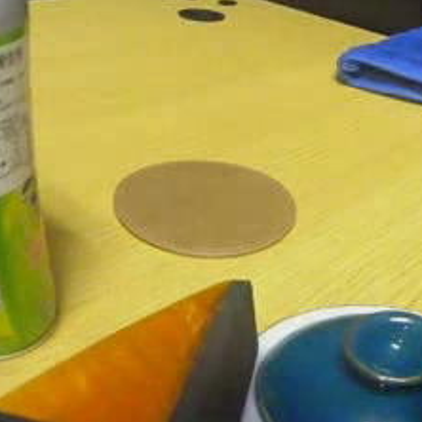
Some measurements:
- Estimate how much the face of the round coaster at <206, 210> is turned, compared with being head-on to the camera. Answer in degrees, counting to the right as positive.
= 8
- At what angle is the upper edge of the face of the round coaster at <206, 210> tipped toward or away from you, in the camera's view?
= 57 degrees away from me.
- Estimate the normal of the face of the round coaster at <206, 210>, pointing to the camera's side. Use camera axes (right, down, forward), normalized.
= (0.08, -0.83, -0.55)
